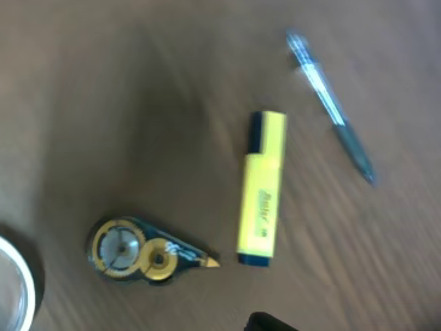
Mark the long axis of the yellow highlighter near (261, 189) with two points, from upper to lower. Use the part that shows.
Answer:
(269, 111) and (252, 265)
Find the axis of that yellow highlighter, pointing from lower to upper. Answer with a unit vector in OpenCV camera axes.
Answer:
x=0.10, y=-0.98, z=0.18
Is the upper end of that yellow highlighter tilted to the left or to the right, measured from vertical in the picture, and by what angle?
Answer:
7 deg to the right
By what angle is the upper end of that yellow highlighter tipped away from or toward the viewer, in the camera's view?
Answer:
8 deg away from the viewer
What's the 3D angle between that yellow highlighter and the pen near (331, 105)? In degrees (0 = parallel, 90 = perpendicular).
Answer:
39 deg
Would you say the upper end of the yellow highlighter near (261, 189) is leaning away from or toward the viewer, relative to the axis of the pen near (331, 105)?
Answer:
away from the viewer
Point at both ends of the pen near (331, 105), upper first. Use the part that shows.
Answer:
(290, 30) and (373, 183)
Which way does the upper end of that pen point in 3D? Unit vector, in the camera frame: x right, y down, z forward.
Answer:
x=-0.46, y=-0.87, z=-0.17
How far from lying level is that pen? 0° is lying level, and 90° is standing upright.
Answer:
1 deg
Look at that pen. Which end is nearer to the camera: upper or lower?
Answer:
the upper end
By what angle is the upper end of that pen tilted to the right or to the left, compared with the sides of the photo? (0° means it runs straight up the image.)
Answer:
29 deg to the left
